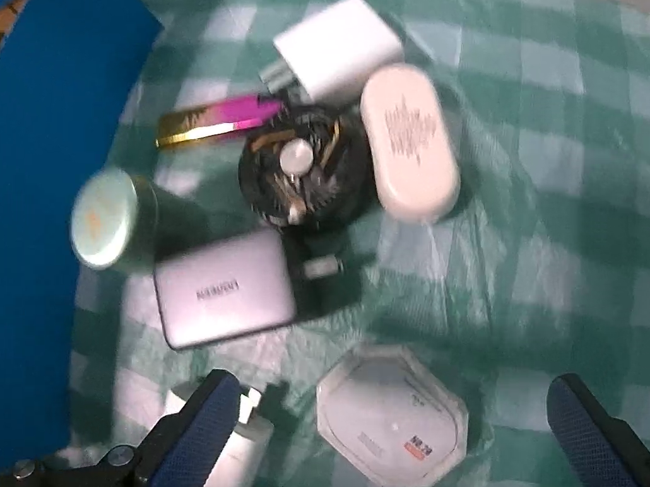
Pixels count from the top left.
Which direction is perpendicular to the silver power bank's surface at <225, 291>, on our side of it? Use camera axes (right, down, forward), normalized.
(-0.23, -0.14, -0.96)
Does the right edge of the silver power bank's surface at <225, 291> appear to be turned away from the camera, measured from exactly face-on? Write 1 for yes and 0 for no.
0
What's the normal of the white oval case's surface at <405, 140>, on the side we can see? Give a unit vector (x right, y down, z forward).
(-0.20, -0.15, -0.97)
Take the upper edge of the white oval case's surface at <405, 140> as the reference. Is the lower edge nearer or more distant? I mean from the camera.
Nearer
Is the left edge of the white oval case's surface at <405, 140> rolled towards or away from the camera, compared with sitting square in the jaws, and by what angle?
Away from the camera by 2 deg
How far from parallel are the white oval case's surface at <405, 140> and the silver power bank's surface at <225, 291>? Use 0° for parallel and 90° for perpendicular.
2 deg
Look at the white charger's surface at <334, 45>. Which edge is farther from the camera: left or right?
The left edge
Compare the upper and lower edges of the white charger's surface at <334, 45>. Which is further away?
The upper edge
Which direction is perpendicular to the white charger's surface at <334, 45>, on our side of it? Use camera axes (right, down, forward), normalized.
(-0.22, -0.14, -0.96)
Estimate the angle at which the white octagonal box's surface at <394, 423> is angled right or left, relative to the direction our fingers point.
Left by 4 deg
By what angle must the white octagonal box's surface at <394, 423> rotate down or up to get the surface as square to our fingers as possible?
Turn it down by 19 deg
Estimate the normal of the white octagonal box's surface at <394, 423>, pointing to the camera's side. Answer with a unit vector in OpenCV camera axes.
(-0.23, -0.14, -0.96)
